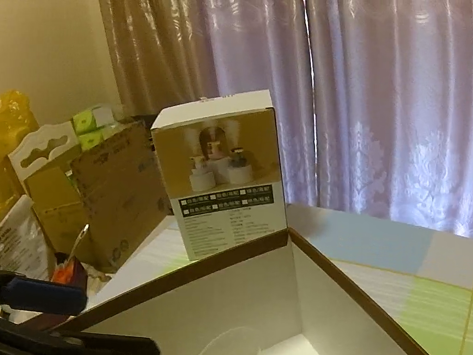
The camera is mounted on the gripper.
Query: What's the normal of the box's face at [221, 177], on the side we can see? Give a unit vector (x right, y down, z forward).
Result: [-0.03, 0.39, -0.92]
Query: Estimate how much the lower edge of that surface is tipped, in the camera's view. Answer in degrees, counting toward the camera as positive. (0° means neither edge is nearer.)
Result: -23
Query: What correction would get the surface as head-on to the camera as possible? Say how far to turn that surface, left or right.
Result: turn it right by 4 degrees
